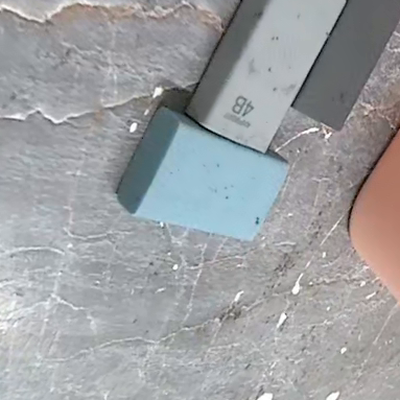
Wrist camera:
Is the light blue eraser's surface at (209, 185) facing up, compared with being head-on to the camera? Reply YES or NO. NO
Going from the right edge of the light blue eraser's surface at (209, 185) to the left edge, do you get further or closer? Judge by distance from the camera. closer
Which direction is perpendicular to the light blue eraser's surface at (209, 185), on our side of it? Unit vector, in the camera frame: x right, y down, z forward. [0.56, 0.47, -0.68]
